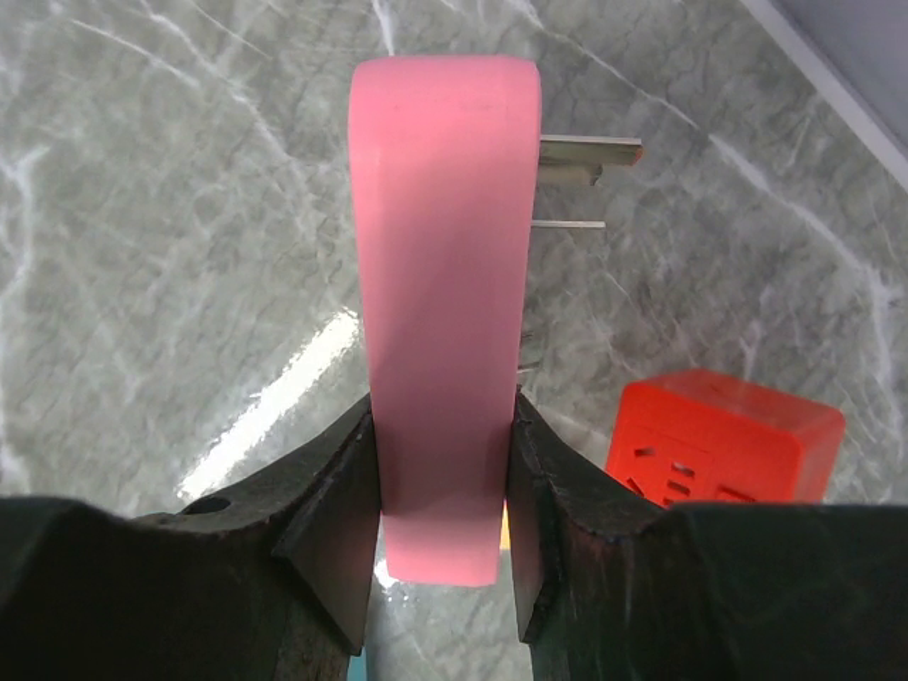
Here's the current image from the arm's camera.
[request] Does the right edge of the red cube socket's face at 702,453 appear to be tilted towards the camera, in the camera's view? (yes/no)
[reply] yes
